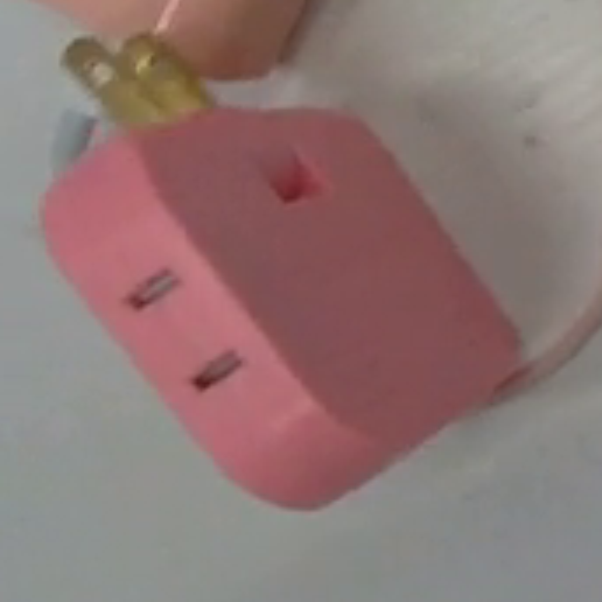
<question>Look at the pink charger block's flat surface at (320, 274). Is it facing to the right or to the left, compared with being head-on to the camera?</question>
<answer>Right</answer>
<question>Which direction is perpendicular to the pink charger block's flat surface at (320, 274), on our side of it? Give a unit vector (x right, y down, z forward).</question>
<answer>x=0.66, y=-0.46, z=-0.60</answer>
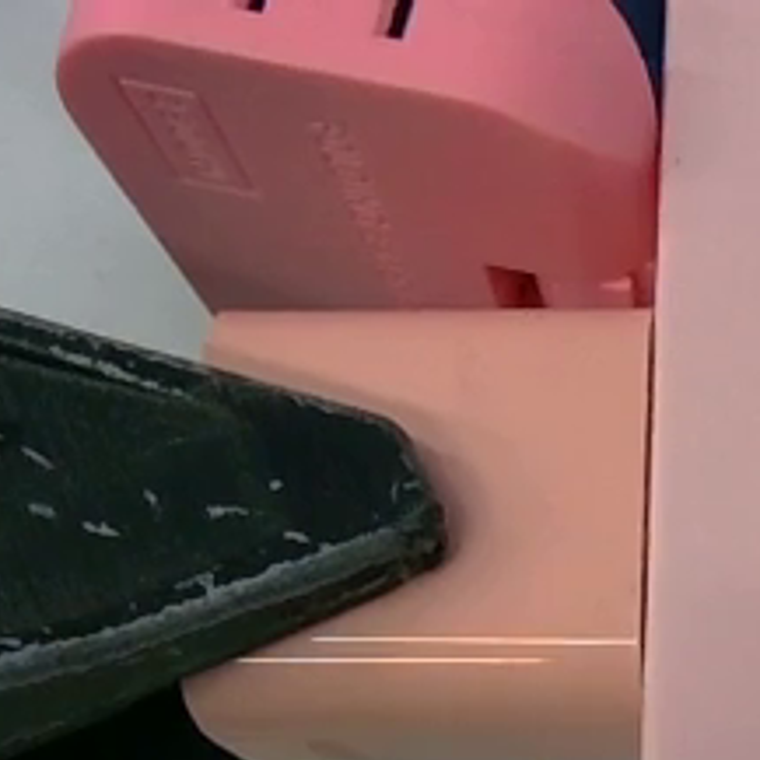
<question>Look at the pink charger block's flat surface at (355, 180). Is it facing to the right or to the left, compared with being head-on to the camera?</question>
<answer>Left</answer>
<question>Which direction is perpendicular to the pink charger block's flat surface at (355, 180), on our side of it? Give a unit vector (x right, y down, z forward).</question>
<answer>x=-0.27, y=0.82, z=-0.50</answer>
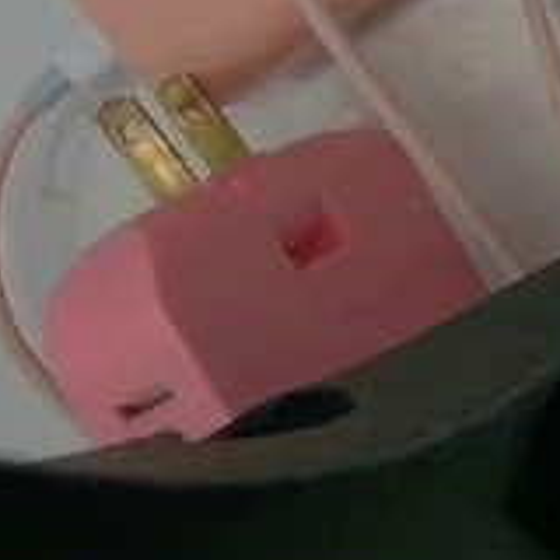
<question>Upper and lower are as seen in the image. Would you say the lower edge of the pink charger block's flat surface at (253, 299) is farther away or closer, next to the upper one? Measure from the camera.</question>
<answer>Closer</answer>
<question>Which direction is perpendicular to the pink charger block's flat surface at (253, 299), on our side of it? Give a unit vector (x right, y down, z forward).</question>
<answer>x=0.68, y=-0.43, z=-0.60</answer>
